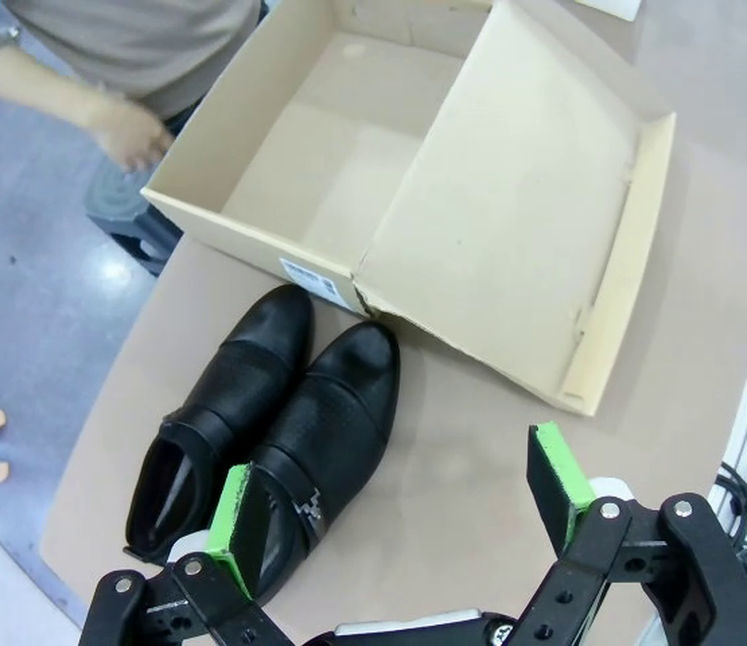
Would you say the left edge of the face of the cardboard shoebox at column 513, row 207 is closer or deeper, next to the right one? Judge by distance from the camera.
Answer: Closer
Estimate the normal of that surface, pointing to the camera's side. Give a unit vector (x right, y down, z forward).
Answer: (0.41, 0.01, -0.91)
